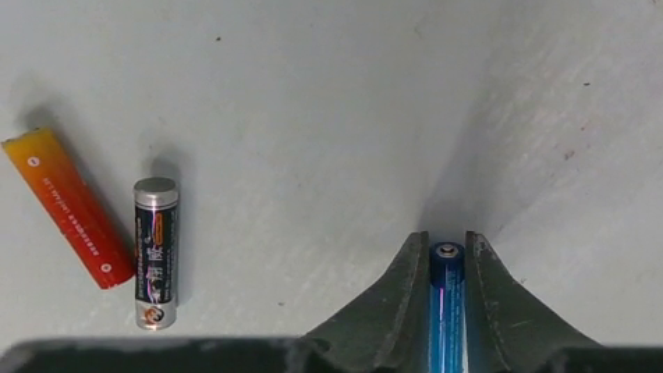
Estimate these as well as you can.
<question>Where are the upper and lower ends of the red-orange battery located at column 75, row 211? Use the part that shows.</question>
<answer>column 24, row 134 and column 122, row 282</answer>
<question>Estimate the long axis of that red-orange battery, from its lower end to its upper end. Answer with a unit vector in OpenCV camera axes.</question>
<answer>(-0.37, -0.87, -0.33)</answer>
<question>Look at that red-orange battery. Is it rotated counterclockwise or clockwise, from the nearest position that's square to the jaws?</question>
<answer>Counterclockwise.</answer>
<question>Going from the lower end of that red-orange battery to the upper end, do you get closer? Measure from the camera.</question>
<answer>Yep.</answer>
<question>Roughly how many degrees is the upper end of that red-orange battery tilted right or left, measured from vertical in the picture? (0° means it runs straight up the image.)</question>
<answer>34° left.</answer>
